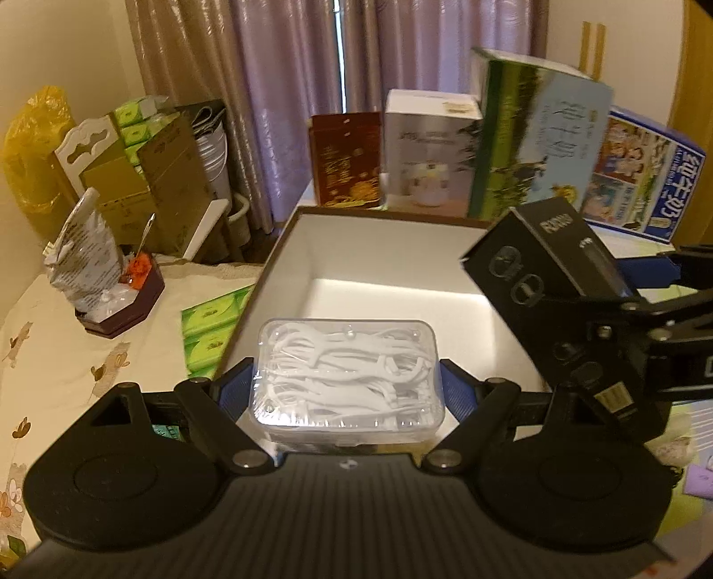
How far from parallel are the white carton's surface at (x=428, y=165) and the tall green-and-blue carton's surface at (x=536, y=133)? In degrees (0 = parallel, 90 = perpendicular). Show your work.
Normal (right, down, forward): [-0.14, 0.75, -0.65]
Other normal: [-0.12, 0.76, -0.64]
Result: 1 deg.
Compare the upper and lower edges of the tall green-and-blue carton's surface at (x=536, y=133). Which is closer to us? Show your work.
Normal (right, down, forward): [-0.12, 0.76, -0.64]
Result: Upper.
